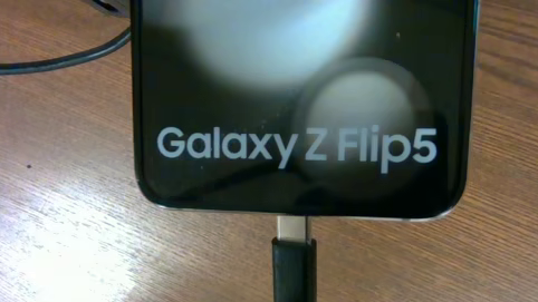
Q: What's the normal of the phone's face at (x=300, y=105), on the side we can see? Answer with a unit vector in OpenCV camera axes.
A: x=-0.19, y=0.02, z=-0.98
